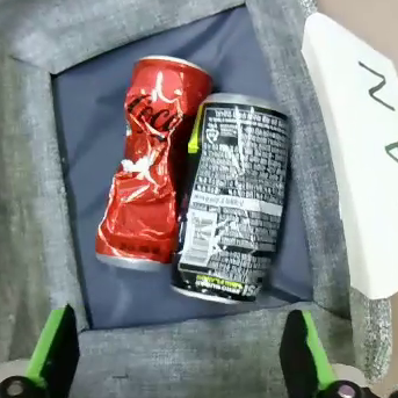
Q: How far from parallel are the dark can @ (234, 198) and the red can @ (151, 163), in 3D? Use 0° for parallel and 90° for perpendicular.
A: 3°.
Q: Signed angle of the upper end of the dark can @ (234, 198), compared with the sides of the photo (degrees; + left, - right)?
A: -5
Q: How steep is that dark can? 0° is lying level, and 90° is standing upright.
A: 0°.
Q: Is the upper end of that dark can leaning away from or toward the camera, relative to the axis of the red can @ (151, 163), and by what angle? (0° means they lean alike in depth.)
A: Toward by 1°.
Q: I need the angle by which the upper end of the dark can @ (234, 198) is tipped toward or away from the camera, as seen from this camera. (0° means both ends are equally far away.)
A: Away by 3°.
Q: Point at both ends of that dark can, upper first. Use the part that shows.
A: (241, 94) and (223, 302)
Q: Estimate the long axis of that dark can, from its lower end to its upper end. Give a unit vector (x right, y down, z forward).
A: [0.09, -1.00, 0.04]
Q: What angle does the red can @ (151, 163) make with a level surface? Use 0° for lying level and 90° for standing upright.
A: 1°.
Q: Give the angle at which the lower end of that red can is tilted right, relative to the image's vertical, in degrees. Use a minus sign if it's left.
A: -9
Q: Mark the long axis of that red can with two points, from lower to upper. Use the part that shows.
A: (135, 269) and (167, 57)
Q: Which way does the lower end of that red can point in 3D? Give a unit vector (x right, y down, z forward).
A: [-0.15, 0.99, -0.05]
